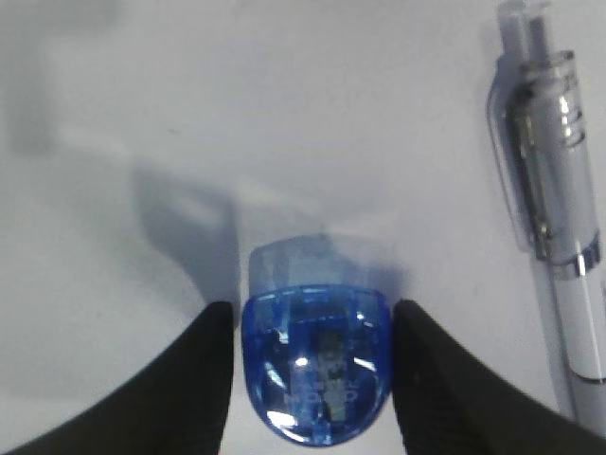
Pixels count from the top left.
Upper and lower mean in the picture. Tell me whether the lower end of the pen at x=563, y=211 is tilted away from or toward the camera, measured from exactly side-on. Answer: Away from the camera.
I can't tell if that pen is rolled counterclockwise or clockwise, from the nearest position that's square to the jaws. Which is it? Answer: Counterclockwise.
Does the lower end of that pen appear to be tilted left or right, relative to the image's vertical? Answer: Right.
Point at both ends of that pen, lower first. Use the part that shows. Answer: x=597, y=435 and x=530, y=0
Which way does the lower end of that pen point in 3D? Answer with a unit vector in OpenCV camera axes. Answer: [0.32, 0.88, 0.36]
